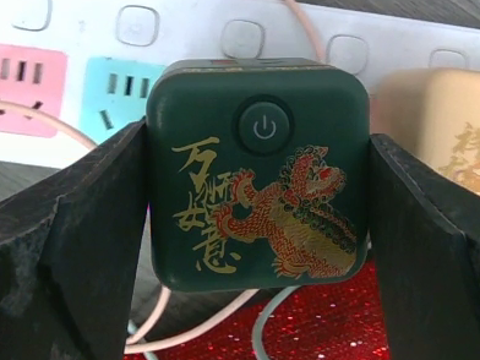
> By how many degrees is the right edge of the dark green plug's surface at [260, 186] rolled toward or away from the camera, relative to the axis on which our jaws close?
Away by 9 degrees.
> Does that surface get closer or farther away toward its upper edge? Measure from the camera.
Closer.
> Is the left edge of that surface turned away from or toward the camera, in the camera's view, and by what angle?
Toward by 8 degrees.
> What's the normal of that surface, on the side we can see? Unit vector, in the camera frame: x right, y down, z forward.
[0.10, 0.22, -0.97]
